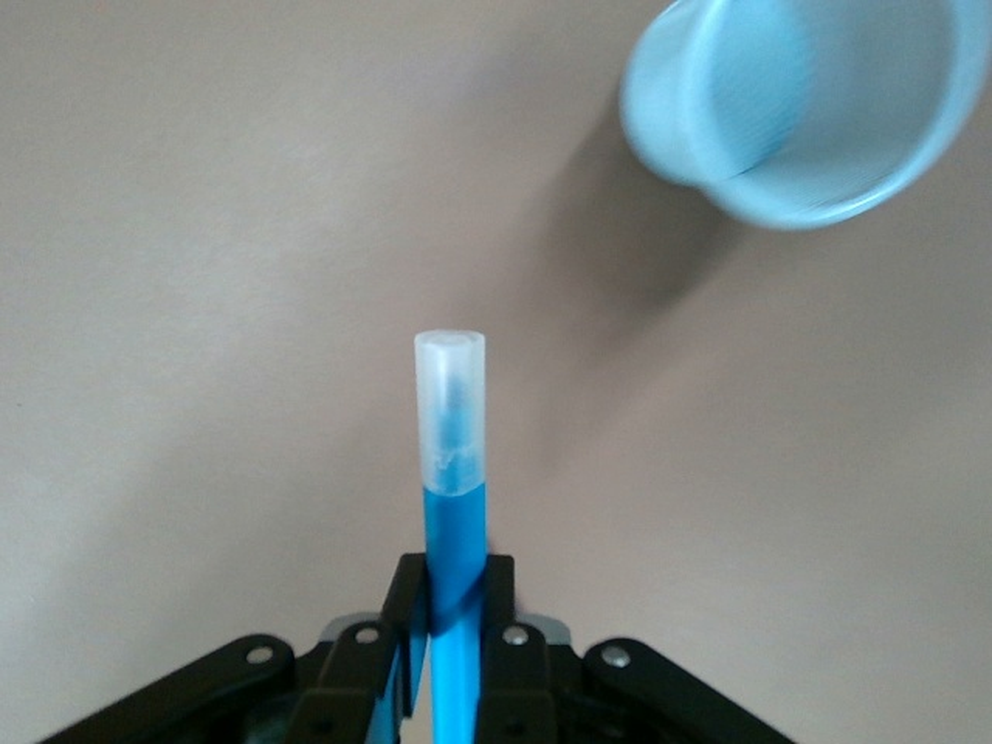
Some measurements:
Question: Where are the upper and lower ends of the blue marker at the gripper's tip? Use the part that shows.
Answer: (447, 330) and (460, 743)

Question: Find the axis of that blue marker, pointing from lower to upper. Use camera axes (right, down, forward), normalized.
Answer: (-0.01, -0.97, -0.22)

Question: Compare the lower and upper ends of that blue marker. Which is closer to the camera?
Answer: Upper

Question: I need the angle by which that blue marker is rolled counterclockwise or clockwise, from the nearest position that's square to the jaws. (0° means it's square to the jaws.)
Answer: 0°

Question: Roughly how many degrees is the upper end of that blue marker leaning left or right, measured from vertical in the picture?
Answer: Left by 2°

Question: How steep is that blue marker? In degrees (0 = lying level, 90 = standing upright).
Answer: 9°

